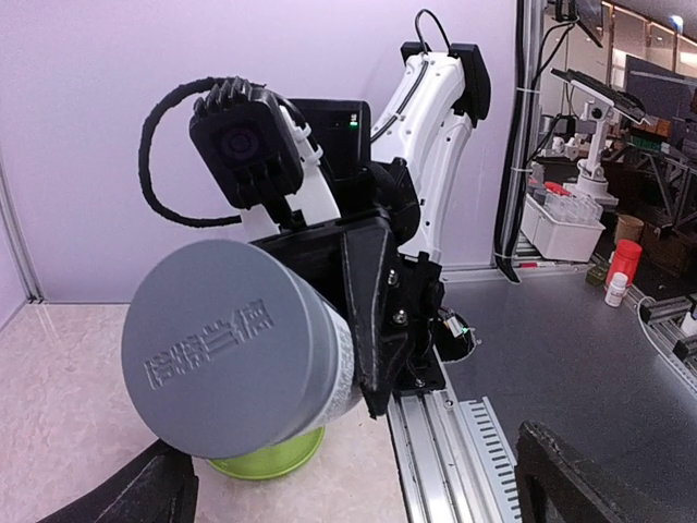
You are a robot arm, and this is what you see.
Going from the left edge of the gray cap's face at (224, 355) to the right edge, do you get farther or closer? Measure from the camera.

Closer.

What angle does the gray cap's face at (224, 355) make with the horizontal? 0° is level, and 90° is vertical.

44°.

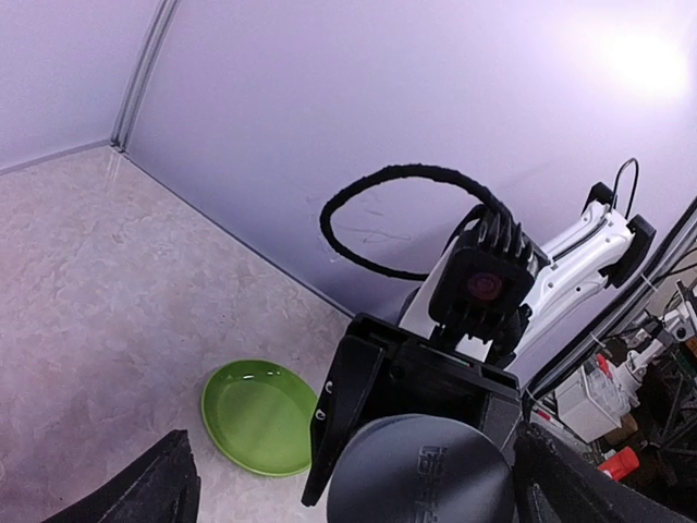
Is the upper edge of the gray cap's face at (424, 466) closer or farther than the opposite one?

Farther.

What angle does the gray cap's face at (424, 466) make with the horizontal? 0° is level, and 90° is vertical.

33°.

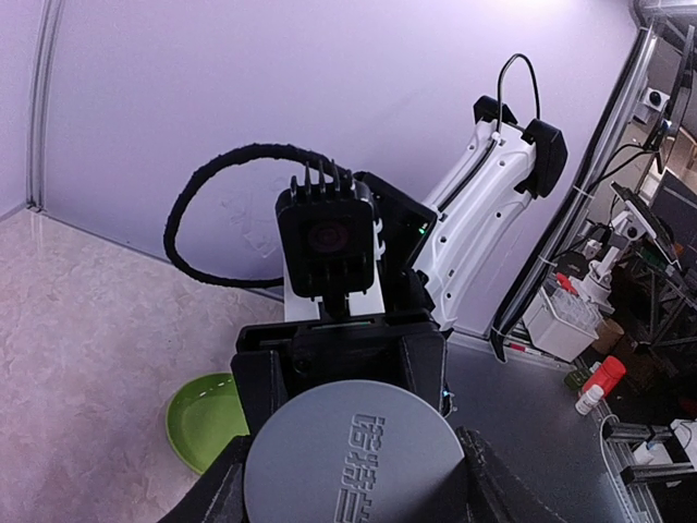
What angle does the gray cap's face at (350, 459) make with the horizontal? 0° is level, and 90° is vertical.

40°.

